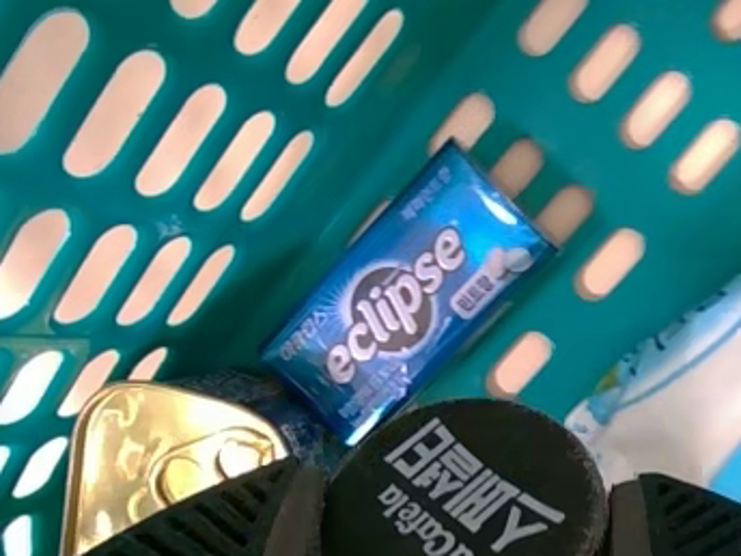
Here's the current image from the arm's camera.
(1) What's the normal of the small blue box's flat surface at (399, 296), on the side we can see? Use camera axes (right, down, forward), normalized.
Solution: [-0.30, 0.06, -0.95]
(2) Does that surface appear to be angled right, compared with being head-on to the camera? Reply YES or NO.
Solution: NO
